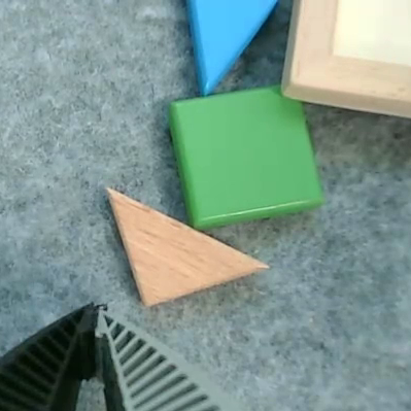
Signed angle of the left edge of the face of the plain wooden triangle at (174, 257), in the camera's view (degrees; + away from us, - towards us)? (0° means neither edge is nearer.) -4
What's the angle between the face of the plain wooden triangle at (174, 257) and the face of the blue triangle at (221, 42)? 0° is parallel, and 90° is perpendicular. 1°
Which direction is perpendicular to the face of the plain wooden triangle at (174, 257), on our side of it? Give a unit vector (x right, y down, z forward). (0.13, -0.16, -0.98)
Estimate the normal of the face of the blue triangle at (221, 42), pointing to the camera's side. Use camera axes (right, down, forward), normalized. (0.13, -0.13, -0.98)
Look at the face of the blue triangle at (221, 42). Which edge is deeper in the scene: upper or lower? the upper edge
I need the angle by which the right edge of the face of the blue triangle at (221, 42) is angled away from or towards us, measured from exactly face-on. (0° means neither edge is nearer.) away from us by 9°
